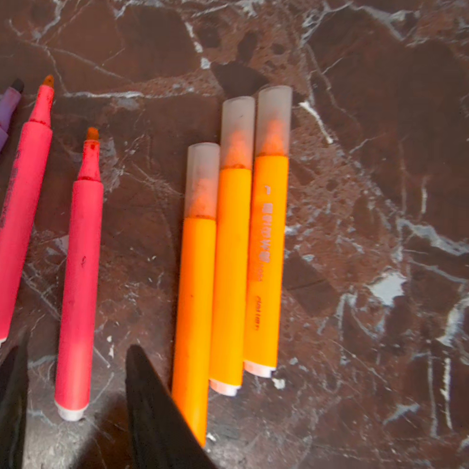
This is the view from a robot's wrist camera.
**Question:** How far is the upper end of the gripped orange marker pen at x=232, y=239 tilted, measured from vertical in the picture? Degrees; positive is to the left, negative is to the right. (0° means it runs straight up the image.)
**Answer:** -3

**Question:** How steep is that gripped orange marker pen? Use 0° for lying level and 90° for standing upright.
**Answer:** 1 degree

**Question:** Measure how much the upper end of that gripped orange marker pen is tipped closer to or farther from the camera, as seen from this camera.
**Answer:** 4 degrees farther

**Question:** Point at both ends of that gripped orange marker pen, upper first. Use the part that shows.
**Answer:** x=238, y=97 and x=224, y=395

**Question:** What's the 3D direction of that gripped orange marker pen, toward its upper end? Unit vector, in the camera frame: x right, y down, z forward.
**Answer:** [0.08, -0.99, 0.07]

